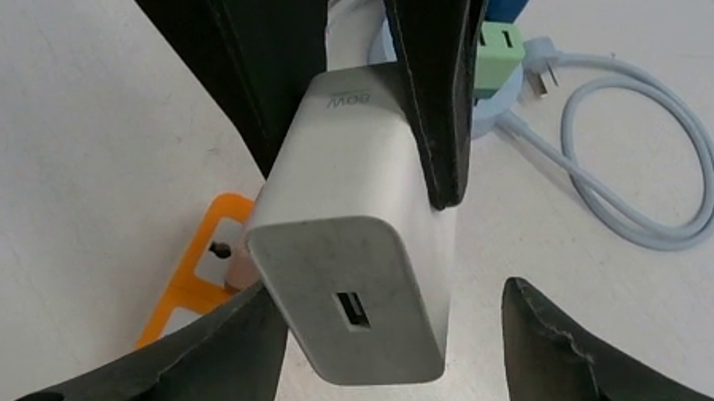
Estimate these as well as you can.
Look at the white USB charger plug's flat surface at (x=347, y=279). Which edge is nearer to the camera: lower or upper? Upper
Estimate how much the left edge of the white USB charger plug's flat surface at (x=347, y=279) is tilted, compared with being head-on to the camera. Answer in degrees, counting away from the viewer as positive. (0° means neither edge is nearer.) 6
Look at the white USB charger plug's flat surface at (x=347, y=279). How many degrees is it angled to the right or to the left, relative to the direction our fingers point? 1° right
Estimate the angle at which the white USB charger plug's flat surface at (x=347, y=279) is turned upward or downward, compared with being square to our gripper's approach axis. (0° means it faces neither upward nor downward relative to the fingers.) 7° up
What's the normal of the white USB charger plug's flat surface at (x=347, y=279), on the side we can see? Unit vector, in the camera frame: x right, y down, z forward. x=-0.07, y=0.66, z=-0.75
